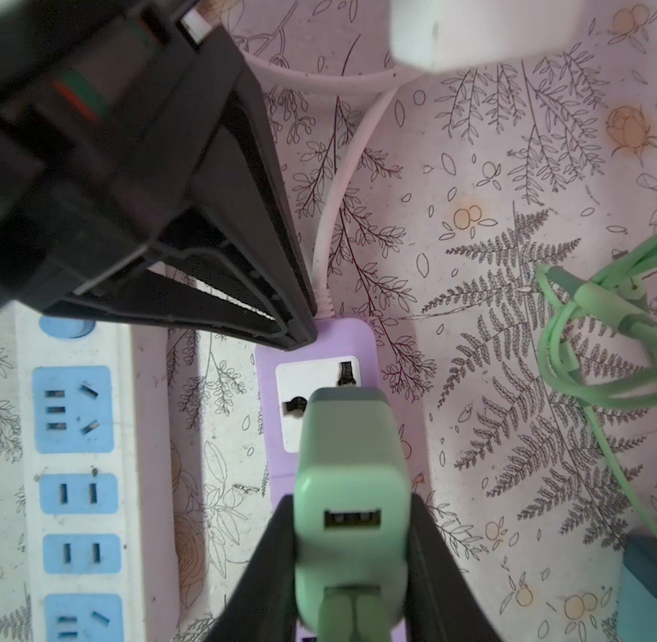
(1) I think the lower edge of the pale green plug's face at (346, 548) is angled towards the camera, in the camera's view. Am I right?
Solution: Nope
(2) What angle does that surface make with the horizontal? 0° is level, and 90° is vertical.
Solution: 7 deg
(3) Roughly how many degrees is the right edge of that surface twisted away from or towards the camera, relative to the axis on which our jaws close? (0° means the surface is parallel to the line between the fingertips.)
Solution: 1 deg away from the camera
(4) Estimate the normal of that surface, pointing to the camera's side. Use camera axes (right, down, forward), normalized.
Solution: [-0.03, 0.15, -0.99]
